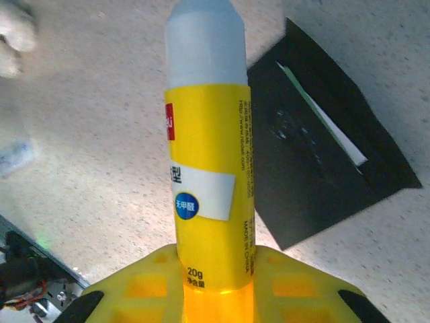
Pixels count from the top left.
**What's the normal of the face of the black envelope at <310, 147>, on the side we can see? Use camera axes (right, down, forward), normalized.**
x=-0.47, y=0.07, z=-0.88

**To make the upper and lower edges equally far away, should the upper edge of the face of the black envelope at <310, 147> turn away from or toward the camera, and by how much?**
Turn it away from the camera by 1 degree.

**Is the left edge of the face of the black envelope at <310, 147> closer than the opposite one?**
No.

